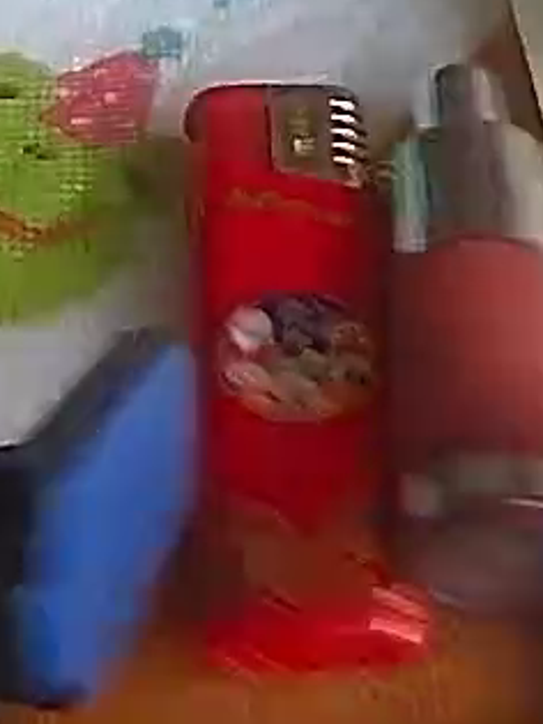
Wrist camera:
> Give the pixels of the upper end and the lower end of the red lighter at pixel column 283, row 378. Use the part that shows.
column 275, row 83 and column 295, row 672
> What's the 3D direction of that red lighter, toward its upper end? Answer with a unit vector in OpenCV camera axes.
[-0.02, -0.87, 0.49]
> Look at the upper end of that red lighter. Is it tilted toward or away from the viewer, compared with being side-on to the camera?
Away
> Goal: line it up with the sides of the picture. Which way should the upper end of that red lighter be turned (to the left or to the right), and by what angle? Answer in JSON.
{"turn": "right", "degrees": 2}
